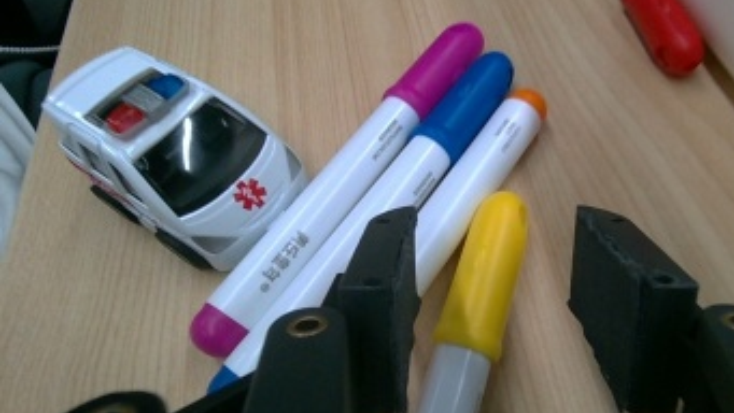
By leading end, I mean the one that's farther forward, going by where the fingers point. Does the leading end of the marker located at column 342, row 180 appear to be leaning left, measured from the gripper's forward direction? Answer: No.
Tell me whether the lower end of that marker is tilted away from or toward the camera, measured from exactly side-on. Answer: Toward.
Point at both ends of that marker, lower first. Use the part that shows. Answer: column 201, row 349 and column 473, row 25
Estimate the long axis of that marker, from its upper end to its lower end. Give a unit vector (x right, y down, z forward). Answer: x=-0.58, y=0.75, z=-0.33
